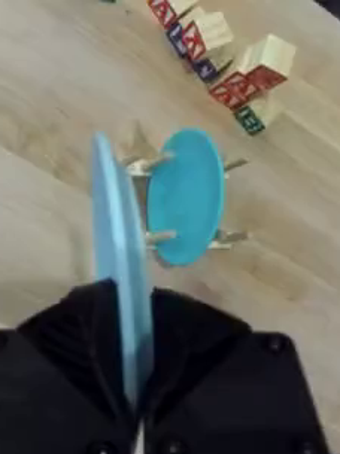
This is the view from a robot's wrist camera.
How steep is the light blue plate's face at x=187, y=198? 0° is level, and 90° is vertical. 81°
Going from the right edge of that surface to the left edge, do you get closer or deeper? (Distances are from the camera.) deeper
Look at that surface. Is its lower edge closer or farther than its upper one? closer
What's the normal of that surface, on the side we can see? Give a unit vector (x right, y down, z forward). (-0.85, -0.09, -0.52)
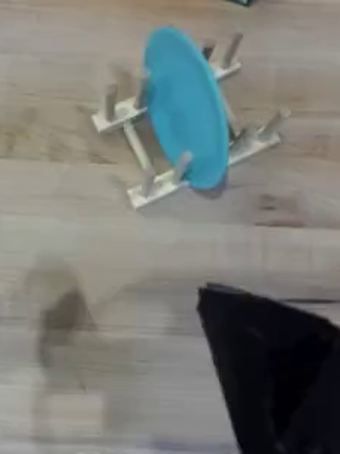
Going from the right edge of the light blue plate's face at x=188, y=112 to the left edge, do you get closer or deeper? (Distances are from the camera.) deeper
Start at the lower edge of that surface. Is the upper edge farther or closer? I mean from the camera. closer
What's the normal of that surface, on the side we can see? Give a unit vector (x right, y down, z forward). (-0.89, 0.32, -0.32)
